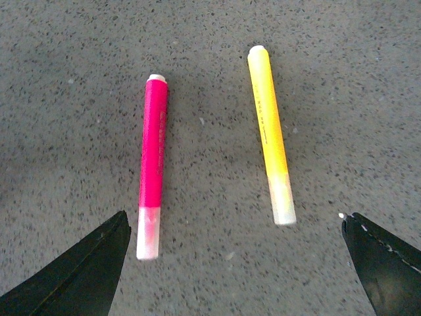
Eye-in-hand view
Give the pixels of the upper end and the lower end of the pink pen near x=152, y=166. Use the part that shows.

x=157, y=74 and x=147, y=259

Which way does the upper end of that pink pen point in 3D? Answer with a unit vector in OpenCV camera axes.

[0.03, -0.99, 0.10]

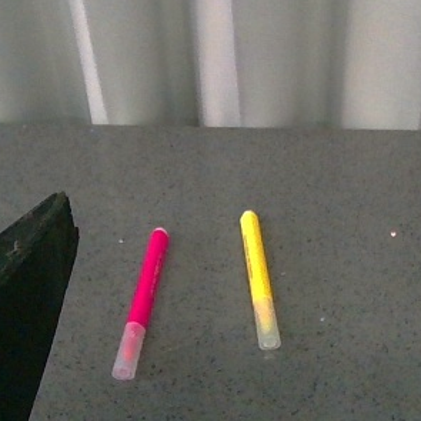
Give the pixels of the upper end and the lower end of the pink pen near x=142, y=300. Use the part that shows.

x=162, y=228 and x=121, y=380

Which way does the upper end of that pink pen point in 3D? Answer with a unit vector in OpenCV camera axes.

[0.12, -0.69, 0.72]

